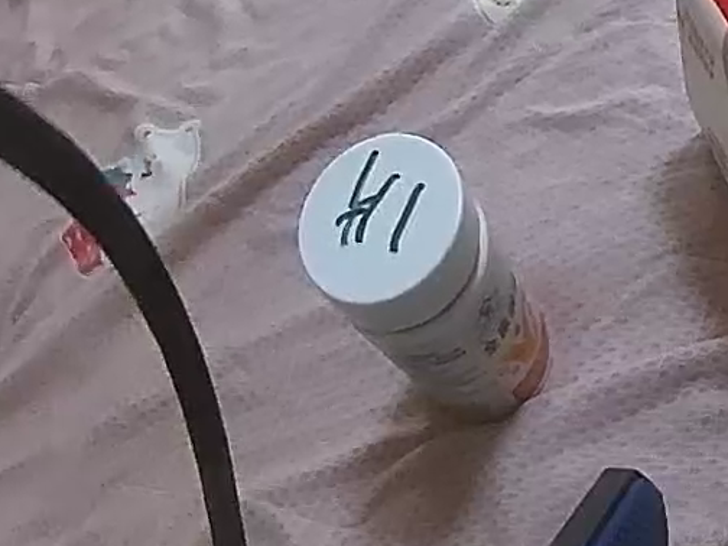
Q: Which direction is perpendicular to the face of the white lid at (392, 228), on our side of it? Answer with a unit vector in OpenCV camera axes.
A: (-0.40, -0.42, -0.82)
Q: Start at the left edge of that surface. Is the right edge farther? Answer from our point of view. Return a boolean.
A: false
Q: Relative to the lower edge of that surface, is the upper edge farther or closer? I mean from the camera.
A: farther
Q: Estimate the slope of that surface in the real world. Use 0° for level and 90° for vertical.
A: 9°
